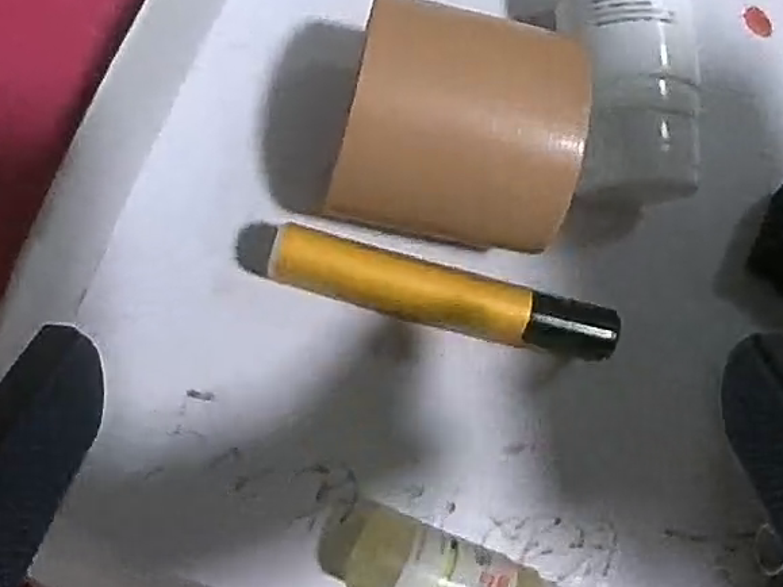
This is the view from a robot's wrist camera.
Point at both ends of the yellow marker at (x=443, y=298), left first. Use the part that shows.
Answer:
(x=271, y=248) and (x=617, y=343)
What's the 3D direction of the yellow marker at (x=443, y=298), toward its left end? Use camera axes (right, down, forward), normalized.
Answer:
x=-0.96, y=-0.27, z=-0.07
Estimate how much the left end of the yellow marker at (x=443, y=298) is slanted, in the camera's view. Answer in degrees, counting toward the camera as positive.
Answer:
8
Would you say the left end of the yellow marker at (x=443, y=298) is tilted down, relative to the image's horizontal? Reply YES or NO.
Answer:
NO
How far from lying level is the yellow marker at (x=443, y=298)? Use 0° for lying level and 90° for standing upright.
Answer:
2°
